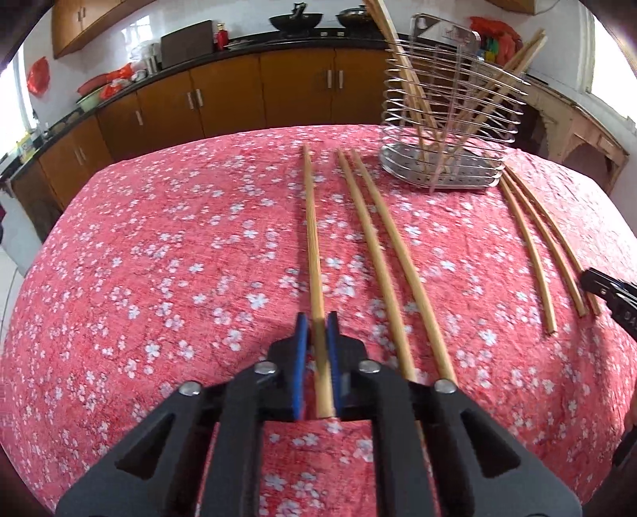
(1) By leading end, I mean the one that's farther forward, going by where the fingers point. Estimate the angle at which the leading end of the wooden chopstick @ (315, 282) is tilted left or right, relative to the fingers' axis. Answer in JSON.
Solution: {"direction": "left", "degrees": 4}
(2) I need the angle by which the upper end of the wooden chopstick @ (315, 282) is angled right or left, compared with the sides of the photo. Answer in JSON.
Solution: {"direction": "left", "degrees": 4}
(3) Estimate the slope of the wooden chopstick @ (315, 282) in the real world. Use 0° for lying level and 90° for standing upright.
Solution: 0°
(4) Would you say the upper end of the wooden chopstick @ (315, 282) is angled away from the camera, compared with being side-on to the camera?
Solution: yes
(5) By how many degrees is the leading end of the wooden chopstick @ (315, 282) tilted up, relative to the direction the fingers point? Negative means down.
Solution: 36
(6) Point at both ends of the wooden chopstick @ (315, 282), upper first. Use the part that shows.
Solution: (306, 145) and (325, 417)
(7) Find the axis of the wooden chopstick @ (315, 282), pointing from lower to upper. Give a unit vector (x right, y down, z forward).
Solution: x=-0.06, y=-0.78, z=0.63
